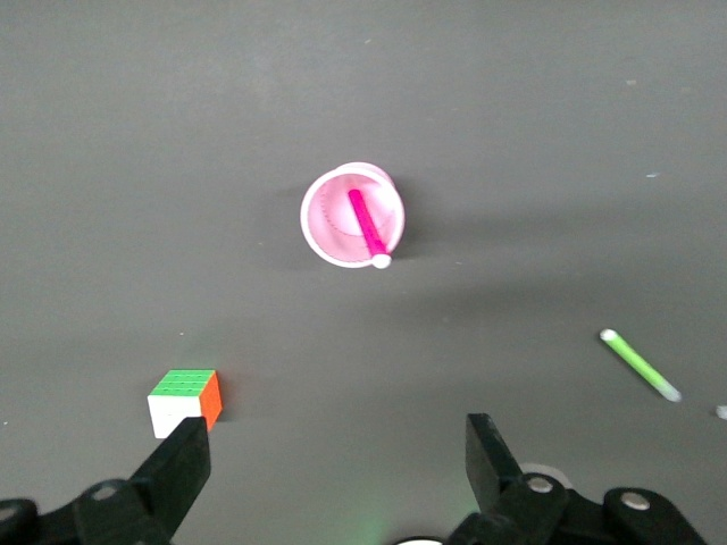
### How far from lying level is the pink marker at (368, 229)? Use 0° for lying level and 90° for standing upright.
47°

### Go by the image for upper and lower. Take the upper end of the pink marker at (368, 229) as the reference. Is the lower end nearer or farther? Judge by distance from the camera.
nearer

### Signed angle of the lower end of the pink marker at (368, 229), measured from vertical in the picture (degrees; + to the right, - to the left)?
22

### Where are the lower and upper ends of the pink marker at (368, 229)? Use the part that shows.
(384, 268) and (352, 189)

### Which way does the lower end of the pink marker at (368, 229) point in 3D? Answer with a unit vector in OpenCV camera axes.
(0.30, 0.80, -0.51)

